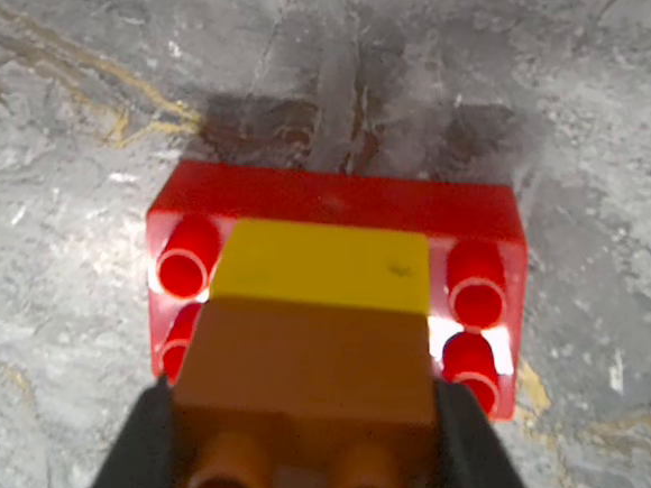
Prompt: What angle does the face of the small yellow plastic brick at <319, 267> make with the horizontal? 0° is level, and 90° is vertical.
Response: 87 degrees

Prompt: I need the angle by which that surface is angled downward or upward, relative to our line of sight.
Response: up by 55 degrees

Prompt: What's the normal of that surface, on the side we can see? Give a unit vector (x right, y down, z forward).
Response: [0.03, -0.84, -0.55]

